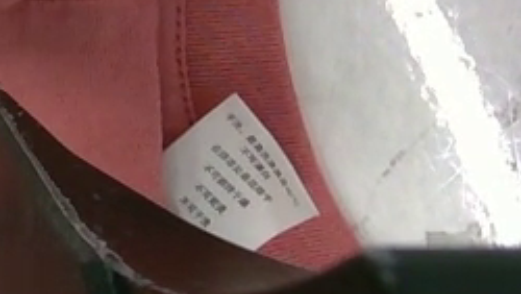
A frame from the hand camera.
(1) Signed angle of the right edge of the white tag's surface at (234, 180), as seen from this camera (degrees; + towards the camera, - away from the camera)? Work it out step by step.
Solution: Normal (right, down, forward): (0.09, 0.30, -0.95)
Result: -4
